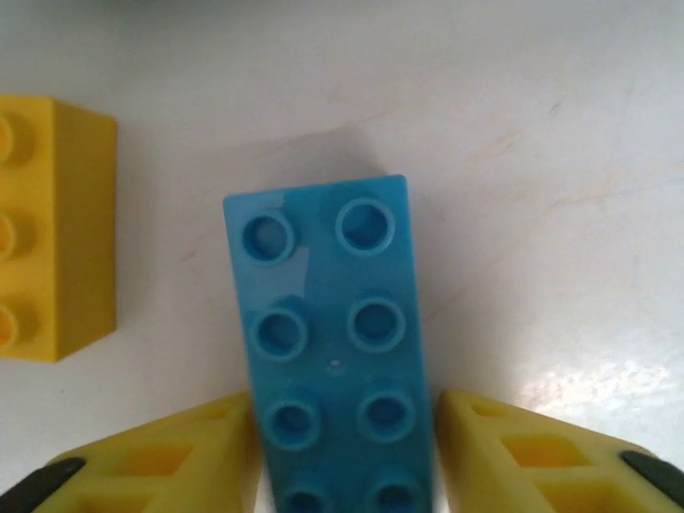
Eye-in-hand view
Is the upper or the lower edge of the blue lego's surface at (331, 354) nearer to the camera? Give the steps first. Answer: Normal (right, down, forward): x=-0.05, y=0.11, z=-0.99
Result: Upper.
